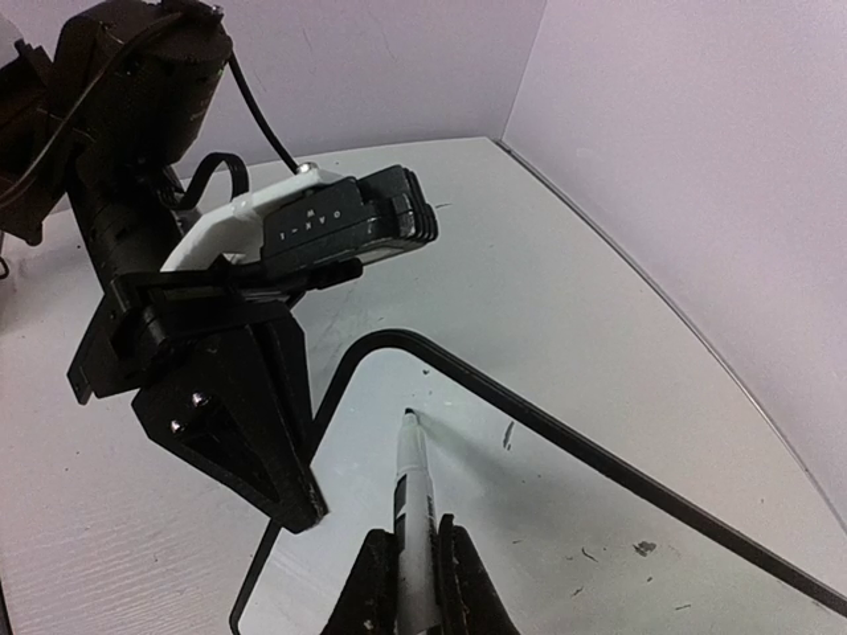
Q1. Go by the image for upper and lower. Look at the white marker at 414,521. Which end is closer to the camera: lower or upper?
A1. The lower end

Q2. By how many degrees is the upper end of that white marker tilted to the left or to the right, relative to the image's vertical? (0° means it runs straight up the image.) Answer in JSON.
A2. {"direction": "left", "degrees": 3}

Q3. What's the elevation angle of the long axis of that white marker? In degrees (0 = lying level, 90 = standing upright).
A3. 29°

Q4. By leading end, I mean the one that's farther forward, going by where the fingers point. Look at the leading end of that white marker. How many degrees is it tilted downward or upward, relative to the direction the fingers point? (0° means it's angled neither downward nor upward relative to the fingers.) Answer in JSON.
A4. {"direction": "down", "degrees": 7}

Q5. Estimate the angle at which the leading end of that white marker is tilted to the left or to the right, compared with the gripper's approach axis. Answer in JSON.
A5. {"direction": "left", "degrees": 2}

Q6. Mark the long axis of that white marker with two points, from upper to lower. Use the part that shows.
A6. 409,409 and 420,634

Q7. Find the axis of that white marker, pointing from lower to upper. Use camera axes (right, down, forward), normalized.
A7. [-0.05, -0.33, 0.94]

